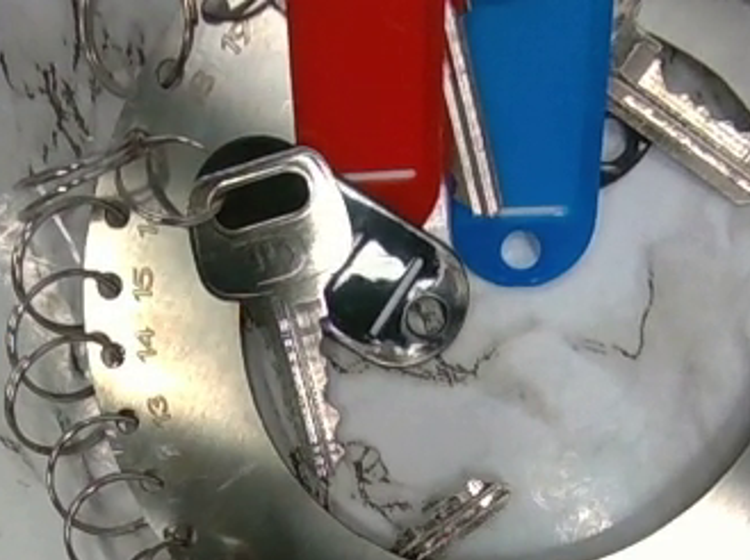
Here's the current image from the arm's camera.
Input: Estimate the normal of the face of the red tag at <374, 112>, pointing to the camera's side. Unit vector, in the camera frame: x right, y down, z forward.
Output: [-0.03, 0.46, -0.89]
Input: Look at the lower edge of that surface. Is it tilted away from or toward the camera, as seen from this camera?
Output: Away.
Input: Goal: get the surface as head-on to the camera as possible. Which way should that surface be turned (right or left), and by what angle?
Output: Turn it 2° right.
